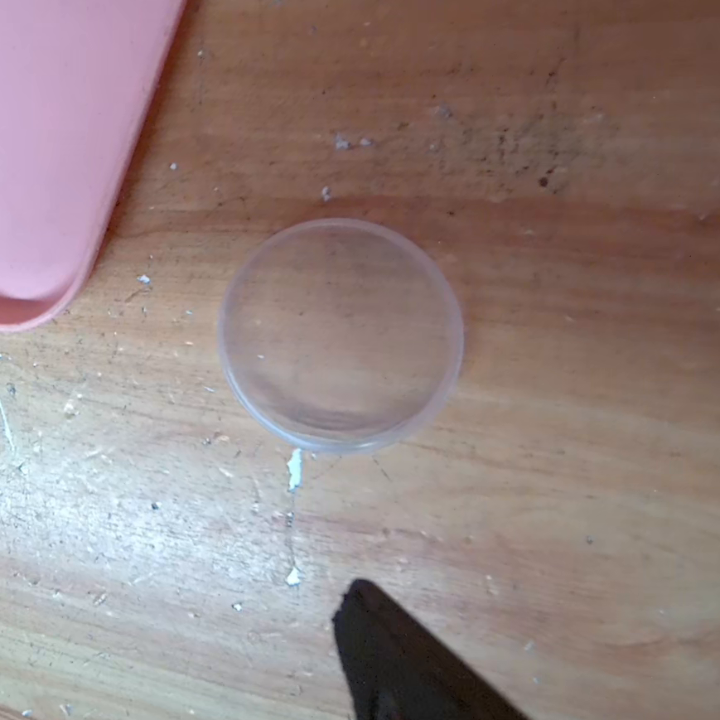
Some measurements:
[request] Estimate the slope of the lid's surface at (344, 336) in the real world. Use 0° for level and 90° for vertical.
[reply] 0 degrees
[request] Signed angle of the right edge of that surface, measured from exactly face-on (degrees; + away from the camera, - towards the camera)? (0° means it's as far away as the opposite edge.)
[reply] 4
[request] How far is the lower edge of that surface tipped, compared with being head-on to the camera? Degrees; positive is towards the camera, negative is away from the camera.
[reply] -8
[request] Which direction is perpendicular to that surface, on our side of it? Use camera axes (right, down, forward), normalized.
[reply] x=0.09, y=0.18, z=-0.98
